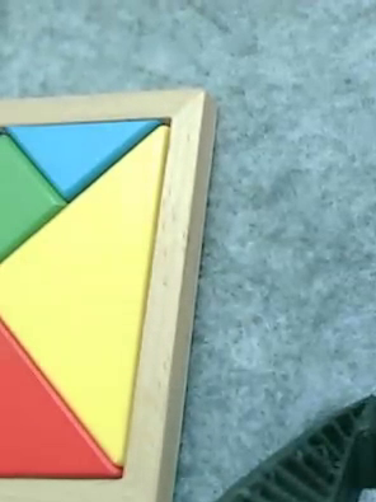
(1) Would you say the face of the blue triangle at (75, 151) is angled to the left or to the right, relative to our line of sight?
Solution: To the left.
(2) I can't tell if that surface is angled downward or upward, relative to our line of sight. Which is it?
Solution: Upward.
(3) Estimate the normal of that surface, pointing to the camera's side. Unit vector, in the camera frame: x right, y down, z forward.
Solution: (-0.43, -0.38, -0.82)
